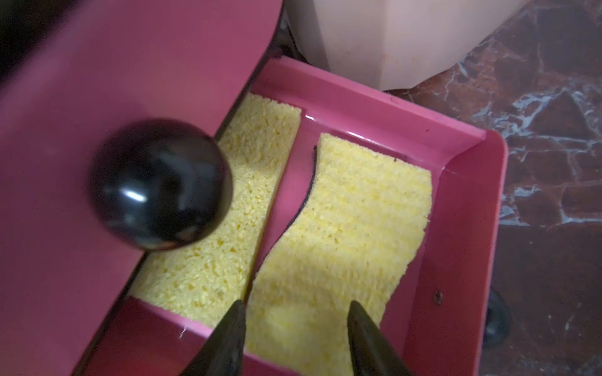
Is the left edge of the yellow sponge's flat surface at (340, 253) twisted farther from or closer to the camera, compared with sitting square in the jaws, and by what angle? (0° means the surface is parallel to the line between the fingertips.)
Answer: 0°.
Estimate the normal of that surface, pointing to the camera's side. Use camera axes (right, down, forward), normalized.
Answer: x=0.03, y=-0.24, z=-0.97
